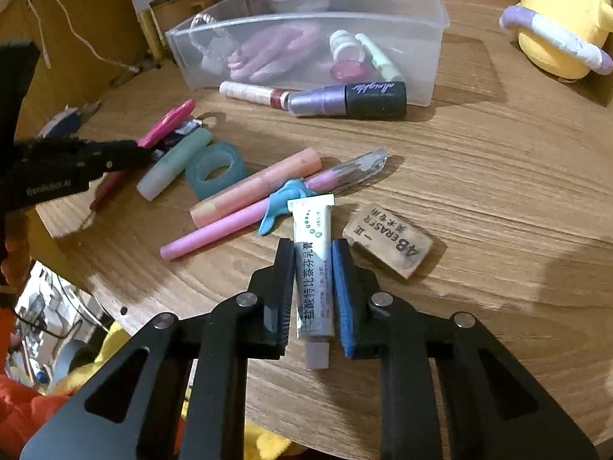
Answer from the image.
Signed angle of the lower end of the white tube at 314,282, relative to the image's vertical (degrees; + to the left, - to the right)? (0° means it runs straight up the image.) -2
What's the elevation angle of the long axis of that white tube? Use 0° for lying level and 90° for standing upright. 6°.
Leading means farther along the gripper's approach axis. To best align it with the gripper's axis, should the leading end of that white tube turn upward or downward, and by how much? Turn it downward by 41°.
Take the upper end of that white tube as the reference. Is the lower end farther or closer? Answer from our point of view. Closer.
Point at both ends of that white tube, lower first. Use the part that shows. 316,368 and 311,194
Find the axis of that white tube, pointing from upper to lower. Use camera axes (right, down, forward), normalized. x=0.02, y=0.92, z=-0.40
